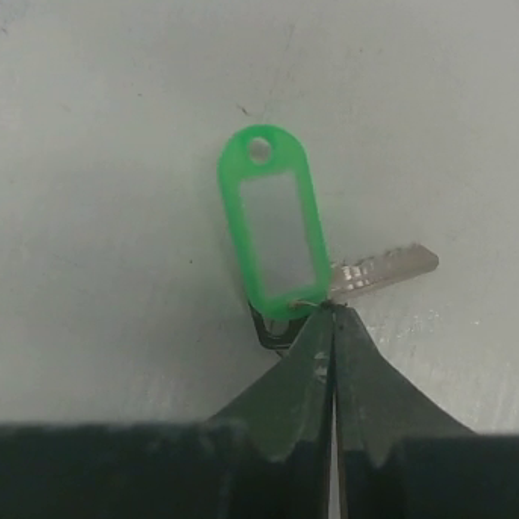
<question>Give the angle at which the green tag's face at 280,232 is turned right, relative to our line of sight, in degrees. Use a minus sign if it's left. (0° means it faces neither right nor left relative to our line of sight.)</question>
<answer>6</answer>
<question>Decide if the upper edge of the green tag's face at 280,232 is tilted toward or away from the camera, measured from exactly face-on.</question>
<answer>Away from the camera</answer>
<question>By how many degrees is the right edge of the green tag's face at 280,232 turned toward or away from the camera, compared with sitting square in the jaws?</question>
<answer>Away from the camera by 12 degrees</answer>
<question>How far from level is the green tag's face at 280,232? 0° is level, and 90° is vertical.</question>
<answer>2 degrees</answer>
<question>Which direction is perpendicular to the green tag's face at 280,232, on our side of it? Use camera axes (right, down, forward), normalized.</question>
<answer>(0.06, -0.13, -0.99)</answer>
